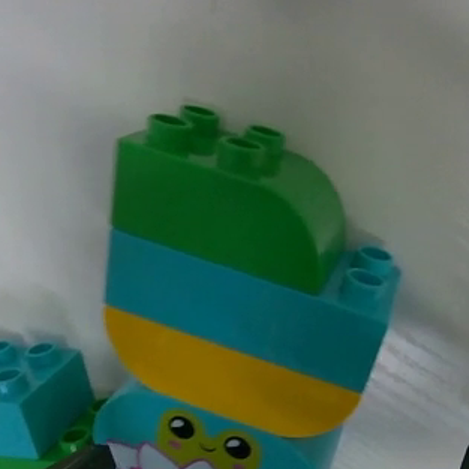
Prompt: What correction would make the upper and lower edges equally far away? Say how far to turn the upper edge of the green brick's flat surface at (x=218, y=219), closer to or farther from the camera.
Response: turn it 12° farther from the camera

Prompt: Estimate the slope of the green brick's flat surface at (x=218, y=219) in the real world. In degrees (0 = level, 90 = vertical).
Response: 5°

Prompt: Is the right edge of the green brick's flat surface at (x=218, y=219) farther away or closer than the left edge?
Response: closer

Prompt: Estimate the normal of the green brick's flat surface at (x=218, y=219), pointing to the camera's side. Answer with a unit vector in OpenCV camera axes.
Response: [-0.31, 0.22, -0.93]

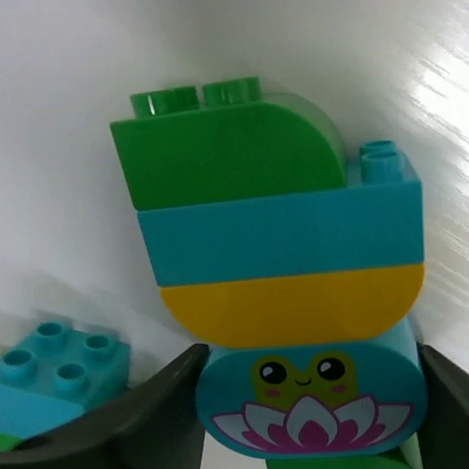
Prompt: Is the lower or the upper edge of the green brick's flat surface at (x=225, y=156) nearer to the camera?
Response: upper

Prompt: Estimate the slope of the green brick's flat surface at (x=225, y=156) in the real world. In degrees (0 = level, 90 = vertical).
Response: 3°

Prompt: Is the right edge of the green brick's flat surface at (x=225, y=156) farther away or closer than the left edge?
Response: closer

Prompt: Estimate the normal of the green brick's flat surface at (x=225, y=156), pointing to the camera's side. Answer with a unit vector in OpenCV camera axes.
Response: [-0.19, 0.32, -0.93]

